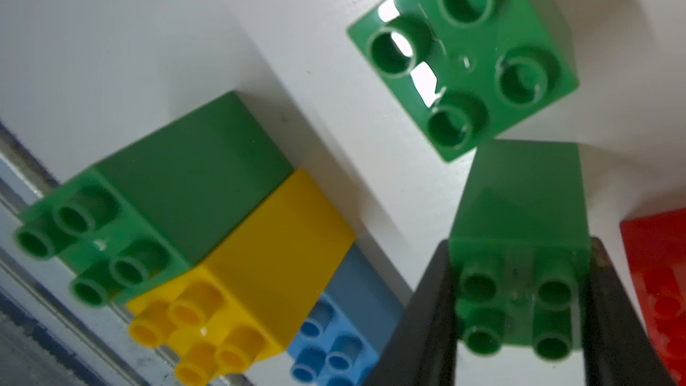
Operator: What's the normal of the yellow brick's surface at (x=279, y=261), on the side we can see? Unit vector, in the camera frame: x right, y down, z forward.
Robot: (0.66, -0.26, -0.70)
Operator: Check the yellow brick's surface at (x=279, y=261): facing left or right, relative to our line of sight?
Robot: right
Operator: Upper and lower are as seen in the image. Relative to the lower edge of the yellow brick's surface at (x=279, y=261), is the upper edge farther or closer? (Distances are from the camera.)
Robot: farther
